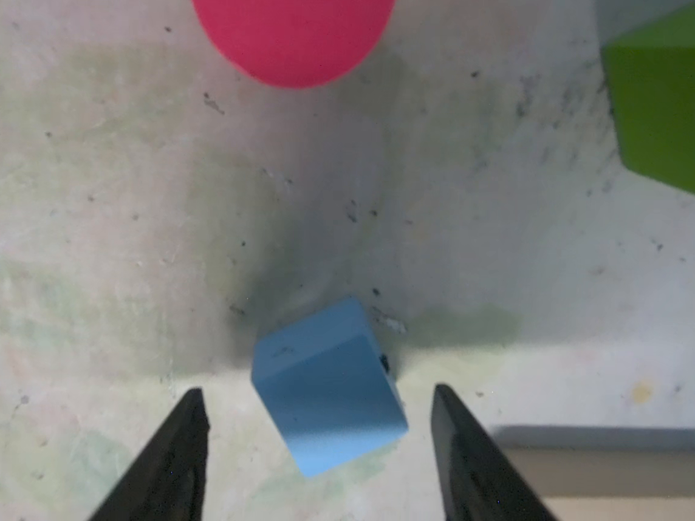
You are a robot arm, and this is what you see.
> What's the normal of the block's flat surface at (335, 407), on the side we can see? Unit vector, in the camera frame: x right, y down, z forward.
[0.16, 0.46, -0.87]
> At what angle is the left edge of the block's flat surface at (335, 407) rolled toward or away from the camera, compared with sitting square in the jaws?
toward by 5 degrees
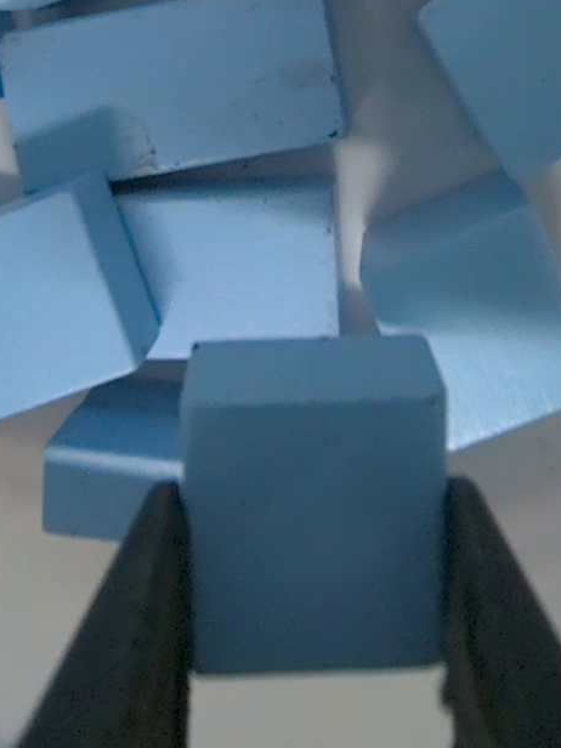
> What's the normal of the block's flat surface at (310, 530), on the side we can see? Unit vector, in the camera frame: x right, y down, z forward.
[-0.01, 0.38, -0.92]
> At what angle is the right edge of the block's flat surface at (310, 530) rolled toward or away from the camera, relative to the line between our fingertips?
away by 1 degree
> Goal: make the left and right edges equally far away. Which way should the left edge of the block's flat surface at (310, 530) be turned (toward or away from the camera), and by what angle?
turn it away from the camera by 2 degrees
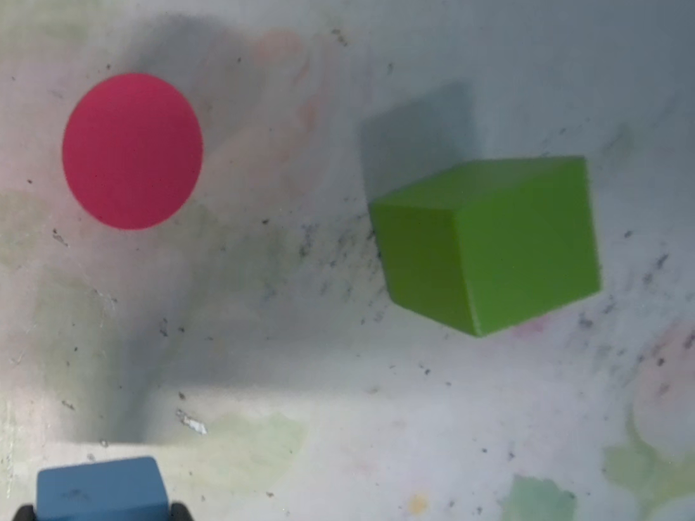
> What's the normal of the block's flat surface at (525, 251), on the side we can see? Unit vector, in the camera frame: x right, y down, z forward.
[0.50, 0.16, -0.85]
